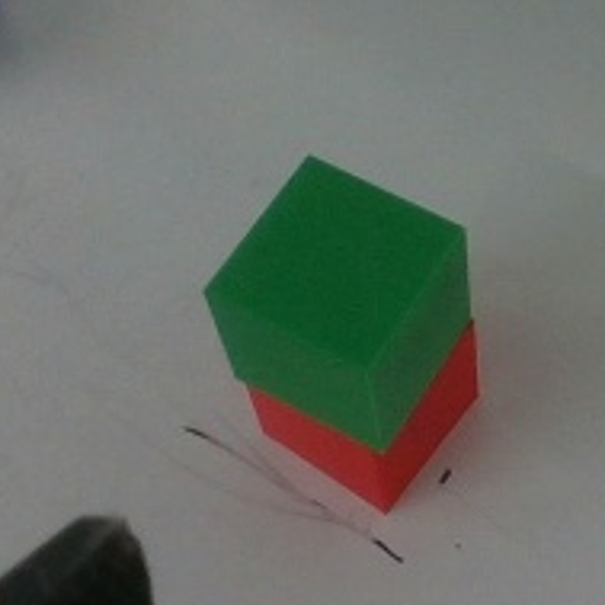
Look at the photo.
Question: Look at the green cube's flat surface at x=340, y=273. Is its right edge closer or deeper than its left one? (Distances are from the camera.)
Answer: closer

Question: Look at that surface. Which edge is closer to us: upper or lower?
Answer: the lower edge

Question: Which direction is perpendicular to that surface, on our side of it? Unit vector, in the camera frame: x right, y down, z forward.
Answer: (-0.19, -0.35, -0.92)

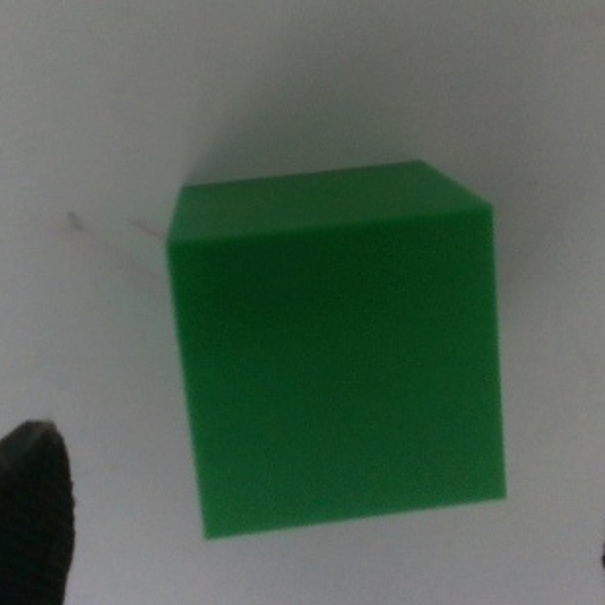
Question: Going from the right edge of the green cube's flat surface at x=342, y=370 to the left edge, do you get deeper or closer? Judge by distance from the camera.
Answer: closer

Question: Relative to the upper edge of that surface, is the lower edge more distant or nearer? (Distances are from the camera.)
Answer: more distant

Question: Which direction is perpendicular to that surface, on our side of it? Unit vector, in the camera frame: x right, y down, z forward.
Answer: (0.11, 0.27, -0.96)

